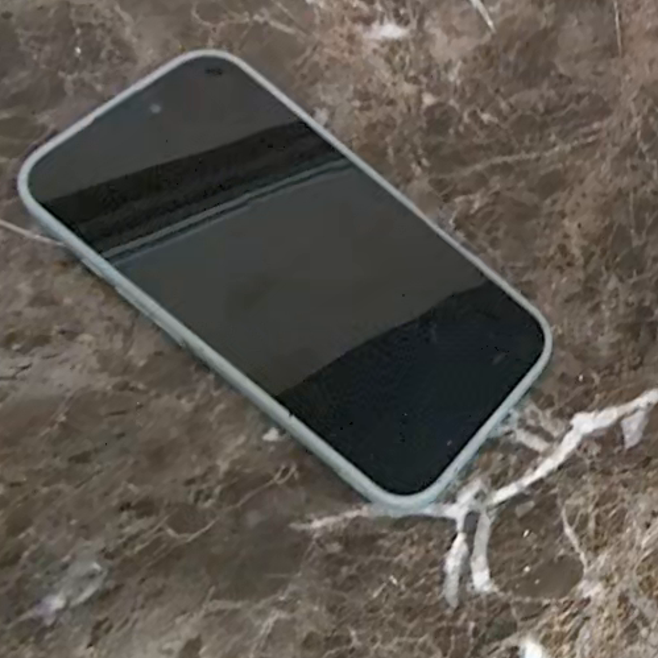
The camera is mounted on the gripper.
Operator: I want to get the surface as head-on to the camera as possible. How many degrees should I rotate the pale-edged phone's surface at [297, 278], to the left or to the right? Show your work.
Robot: Normal (right, down, forward): x=-0.05, y=-0.37, z=-0.93
Result: Turn it right by 4 degrees.
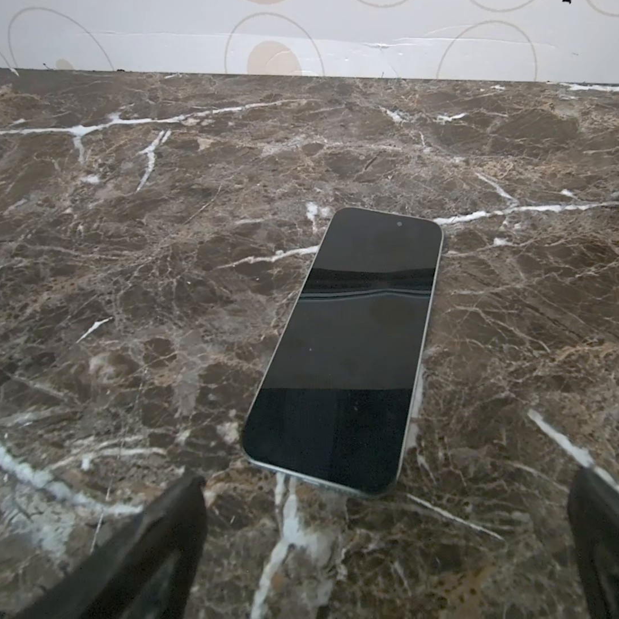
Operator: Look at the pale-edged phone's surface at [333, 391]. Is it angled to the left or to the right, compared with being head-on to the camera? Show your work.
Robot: Normal (right, down, forward): x=-0.18, y=-0.53, z=-0.83
Result: Left.
